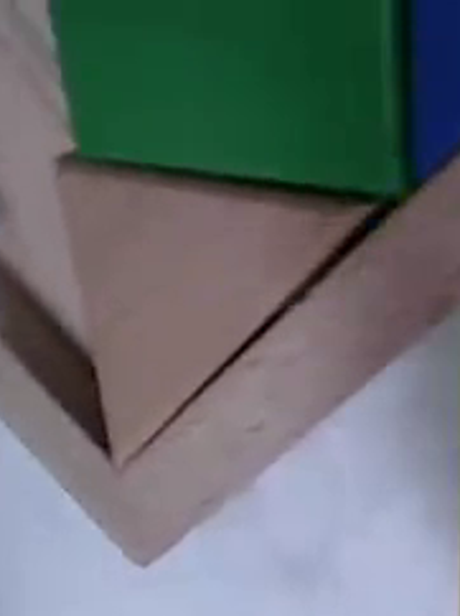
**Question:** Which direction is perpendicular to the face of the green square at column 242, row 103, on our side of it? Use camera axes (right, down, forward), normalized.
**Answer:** x=-0.57, y=0.34, z=-0.75

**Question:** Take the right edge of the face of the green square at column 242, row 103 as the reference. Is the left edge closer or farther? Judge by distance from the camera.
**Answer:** Farther.

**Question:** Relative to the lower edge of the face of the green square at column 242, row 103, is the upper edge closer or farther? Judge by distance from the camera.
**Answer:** Closer.

